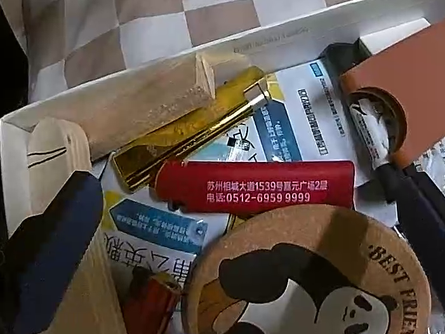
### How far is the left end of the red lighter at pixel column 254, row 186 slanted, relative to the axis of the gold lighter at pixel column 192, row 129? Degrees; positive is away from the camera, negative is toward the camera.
4

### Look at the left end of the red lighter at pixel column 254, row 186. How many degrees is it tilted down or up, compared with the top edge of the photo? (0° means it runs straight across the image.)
Down by 3°

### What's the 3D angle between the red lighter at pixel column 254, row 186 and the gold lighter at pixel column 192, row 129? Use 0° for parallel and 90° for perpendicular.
31°

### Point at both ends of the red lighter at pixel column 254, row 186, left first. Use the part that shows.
column 153, row 188 and column 354, row 179

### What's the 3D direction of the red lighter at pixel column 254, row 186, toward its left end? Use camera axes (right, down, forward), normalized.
x=-0.99, y=0.04, z=0.10

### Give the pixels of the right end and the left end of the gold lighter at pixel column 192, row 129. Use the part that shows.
column 269, row 81 and column 116, row 175

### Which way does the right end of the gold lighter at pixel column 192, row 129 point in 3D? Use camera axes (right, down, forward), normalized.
x=0.84, y=-0.54, z=0.02

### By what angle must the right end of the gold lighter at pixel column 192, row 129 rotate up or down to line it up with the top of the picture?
Turn it down by 31°

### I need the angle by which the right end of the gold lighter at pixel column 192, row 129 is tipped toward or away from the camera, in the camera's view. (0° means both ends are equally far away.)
0°

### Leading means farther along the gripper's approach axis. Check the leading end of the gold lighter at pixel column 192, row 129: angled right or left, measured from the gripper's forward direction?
Right

